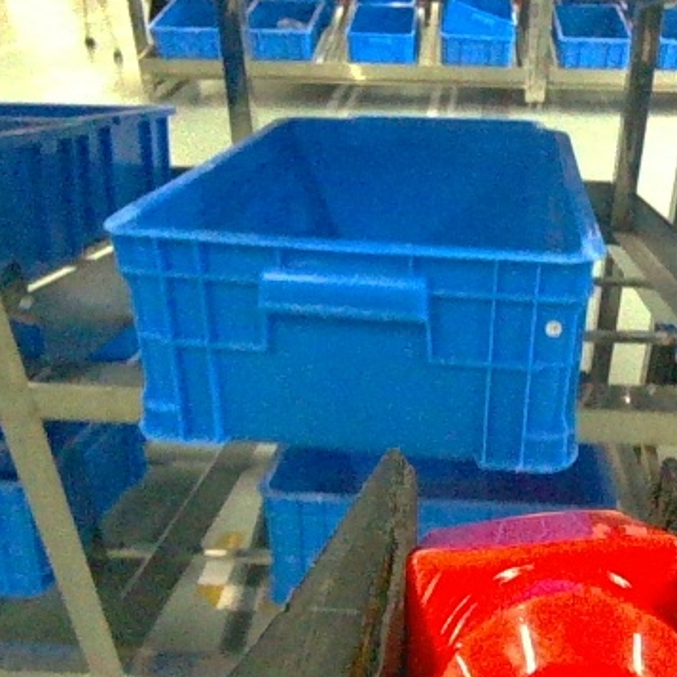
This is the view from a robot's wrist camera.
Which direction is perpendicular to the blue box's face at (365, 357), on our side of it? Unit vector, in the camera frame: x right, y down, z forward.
[-0.21, 0.47, -0.86]

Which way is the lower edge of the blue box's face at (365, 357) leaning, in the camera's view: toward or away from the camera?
away from the camera

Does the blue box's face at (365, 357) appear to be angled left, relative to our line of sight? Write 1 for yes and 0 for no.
1

